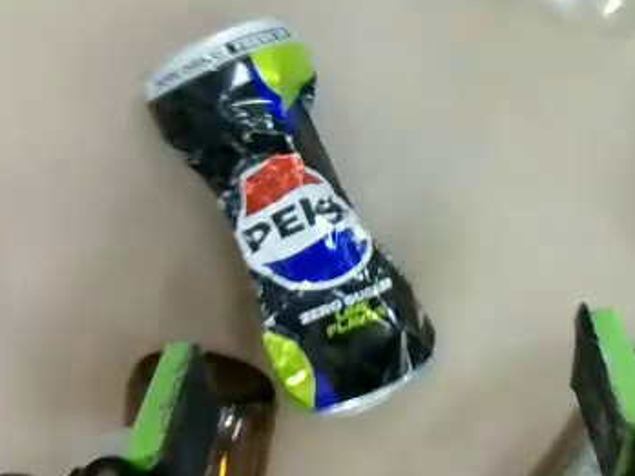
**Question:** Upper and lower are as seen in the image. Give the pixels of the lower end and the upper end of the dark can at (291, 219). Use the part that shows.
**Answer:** (372, 402) and (214, 34)

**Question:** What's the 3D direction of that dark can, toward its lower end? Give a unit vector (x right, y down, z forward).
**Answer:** x=0.39, y=0.90, z=0.18

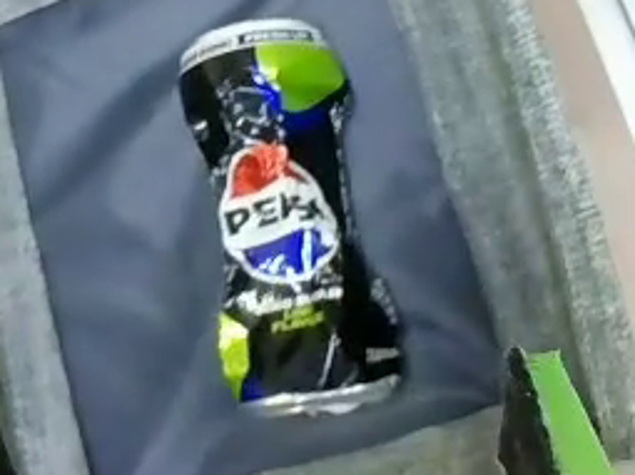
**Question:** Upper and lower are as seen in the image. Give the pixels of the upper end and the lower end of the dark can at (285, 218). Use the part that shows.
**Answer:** (249, 21) and (320, 415)

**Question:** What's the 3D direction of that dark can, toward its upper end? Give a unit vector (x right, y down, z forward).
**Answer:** x=-0.18, y=-0.97, z=0.16

